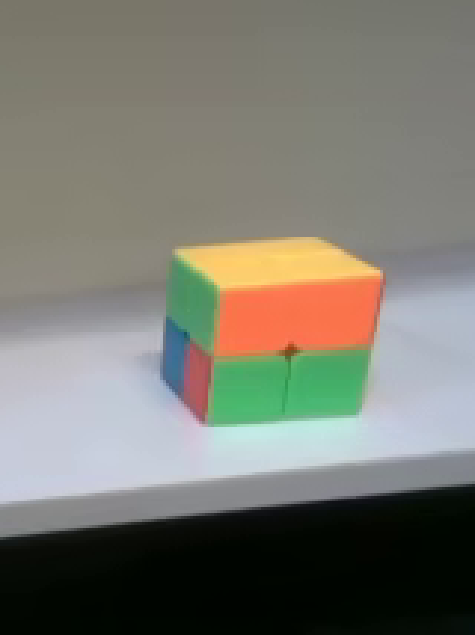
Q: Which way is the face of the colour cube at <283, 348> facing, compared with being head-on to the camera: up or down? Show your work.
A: Normal (right, down, forward): (0.35, 0.35, -0.87)
Result: Down
